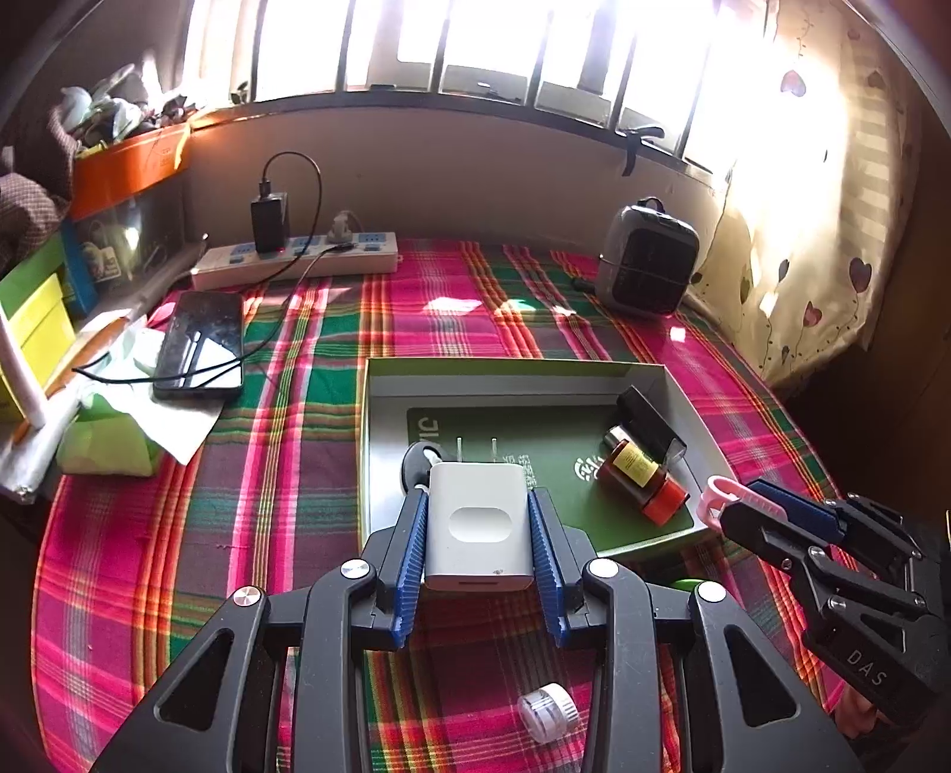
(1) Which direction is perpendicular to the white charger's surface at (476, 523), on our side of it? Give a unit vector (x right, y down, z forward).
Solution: [0.06, -0.67, -0.74]
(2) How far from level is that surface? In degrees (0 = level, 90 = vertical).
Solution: 8°
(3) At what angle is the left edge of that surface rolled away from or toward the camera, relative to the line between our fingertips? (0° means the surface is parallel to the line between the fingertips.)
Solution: toward by 2°
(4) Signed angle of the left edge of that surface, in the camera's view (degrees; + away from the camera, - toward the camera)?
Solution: -4
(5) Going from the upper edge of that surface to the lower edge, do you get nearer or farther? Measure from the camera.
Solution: nearer
